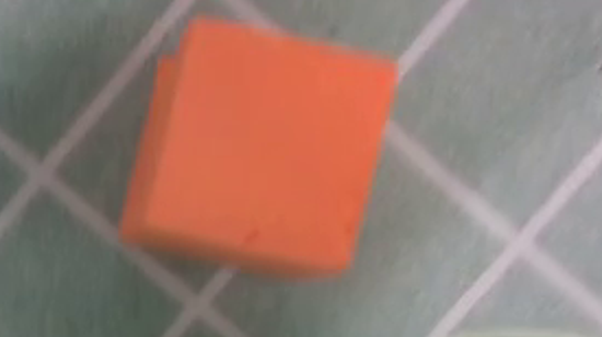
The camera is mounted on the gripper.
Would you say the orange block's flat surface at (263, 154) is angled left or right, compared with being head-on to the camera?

Right

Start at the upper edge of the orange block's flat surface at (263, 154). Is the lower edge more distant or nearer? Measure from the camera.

Nearer

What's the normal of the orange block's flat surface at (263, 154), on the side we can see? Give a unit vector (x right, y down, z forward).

[0.22, -0.20, -0.95]

